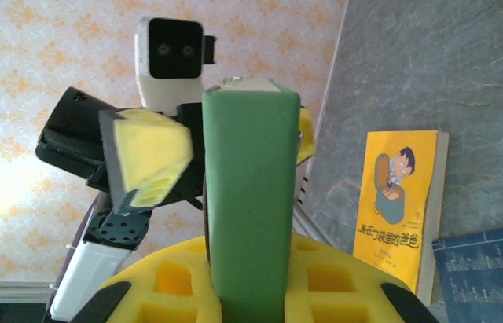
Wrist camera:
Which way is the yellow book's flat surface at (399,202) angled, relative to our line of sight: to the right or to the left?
Left
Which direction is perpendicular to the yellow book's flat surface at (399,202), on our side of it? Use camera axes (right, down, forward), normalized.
x=-0.97, y=-0.13, z=-0.22
